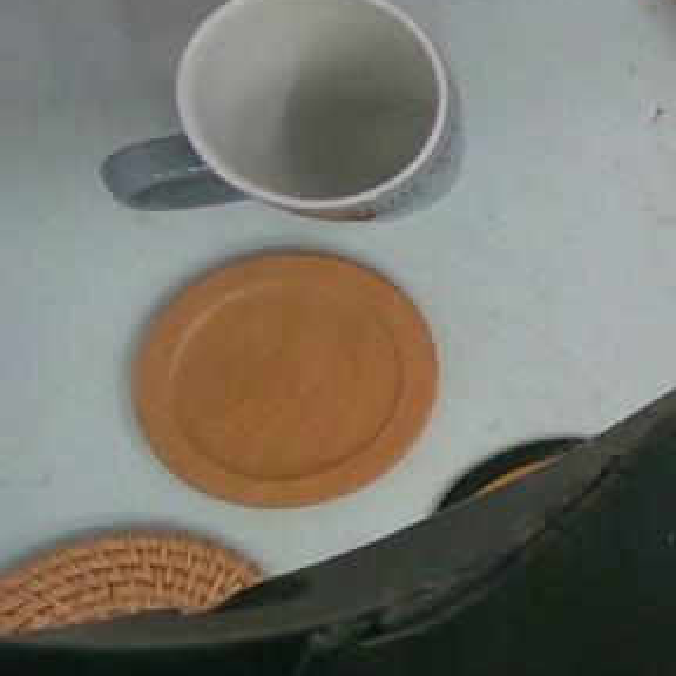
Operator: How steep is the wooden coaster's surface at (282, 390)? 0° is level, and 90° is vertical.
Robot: 1°.
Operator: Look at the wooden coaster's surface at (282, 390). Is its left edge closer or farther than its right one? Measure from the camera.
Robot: Farther.
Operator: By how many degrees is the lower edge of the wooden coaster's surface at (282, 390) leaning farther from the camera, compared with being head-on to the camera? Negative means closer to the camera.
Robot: -1
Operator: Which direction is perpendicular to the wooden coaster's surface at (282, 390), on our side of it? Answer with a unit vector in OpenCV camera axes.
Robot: [-0.22, -0.06, -0.97]
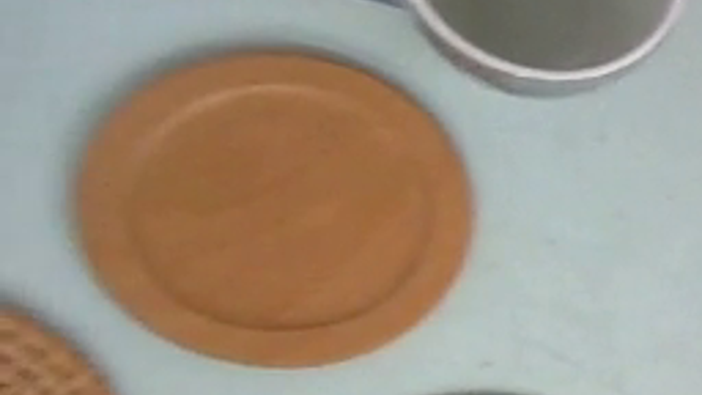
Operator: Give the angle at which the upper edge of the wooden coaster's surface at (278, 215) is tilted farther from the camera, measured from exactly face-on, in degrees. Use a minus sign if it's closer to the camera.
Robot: 5
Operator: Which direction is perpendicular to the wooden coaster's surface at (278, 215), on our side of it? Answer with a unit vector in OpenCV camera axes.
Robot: [-0.03, -0.10, -0.99]
